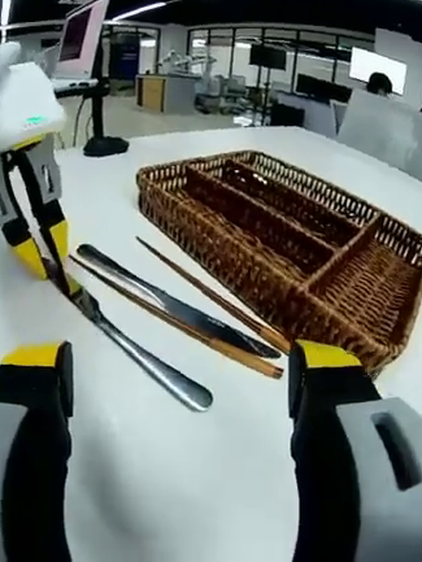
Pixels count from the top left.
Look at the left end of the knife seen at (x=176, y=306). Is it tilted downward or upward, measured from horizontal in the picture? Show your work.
Ends: left (x=79, y=245); right (x=277, y=360)
Result: up
